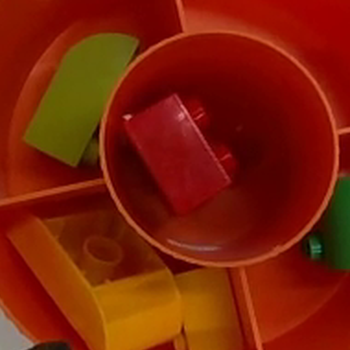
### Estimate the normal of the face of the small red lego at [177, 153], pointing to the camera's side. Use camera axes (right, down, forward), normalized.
(0.10, -0.10, -0.99)

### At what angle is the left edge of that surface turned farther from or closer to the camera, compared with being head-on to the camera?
6 deg closer to the camera

